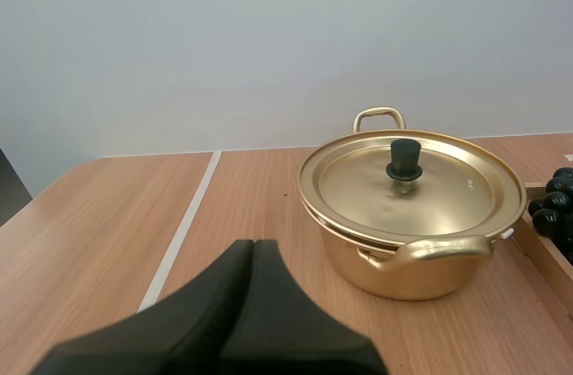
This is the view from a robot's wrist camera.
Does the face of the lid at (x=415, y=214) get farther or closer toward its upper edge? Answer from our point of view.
Farther.
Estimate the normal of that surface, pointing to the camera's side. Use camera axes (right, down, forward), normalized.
x=-0.08, y=-0.83, z=-0.54
